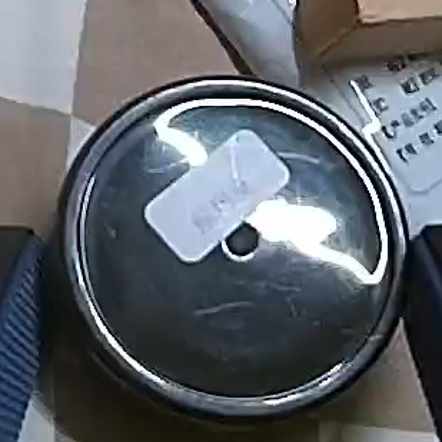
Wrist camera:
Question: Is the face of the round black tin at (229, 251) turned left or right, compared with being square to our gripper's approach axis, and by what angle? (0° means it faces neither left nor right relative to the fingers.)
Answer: Right by 6 degrees.

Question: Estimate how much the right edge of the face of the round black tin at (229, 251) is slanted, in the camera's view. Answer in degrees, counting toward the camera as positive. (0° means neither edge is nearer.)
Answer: -6

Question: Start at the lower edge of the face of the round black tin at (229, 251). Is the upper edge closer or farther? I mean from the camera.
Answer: Farther.

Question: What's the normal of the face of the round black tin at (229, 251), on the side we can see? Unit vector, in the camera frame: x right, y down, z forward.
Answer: x=0.09, y=-0.21, z=-0.97

